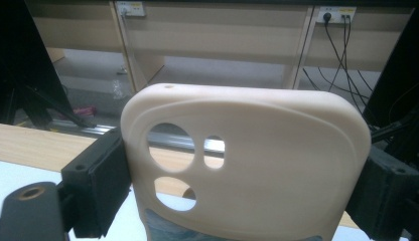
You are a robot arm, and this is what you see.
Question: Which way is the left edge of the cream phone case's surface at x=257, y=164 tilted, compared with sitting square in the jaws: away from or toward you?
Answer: Away.

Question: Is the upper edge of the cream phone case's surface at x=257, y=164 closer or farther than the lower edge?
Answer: Closer.

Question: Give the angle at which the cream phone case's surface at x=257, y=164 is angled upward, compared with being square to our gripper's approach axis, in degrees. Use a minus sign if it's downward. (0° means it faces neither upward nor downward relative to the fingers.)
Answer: -4

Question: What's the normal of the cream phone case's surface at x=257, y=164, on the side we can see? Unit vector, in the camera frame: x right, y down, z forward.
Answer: x=-0.14, y=0.36, z=-0.92

